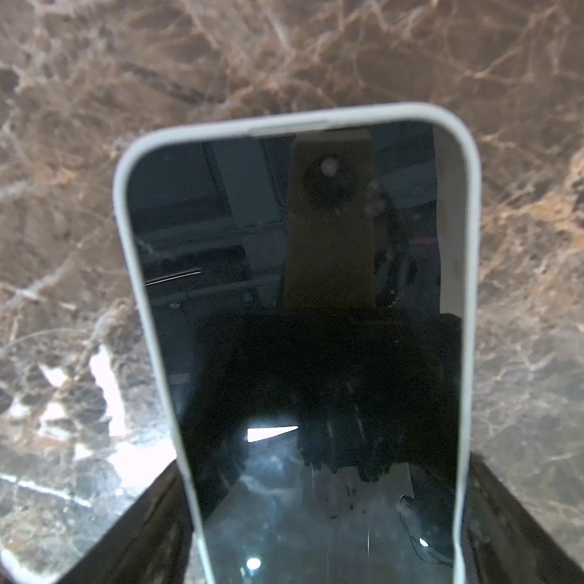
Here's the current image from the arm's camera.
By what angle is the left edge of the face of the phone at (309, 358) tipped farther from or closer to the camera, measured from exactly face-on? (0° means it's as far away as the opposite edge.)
Farther by 3°
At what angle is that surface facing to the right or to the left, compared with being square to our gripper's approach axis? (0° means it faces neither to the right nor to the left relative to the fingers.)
Left by 1°
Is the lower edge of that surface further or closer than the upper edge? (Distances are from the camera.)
Further
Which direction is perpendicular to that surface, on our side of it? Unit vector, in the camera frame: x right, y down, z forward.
[-0.10, 0.29, -0.95]
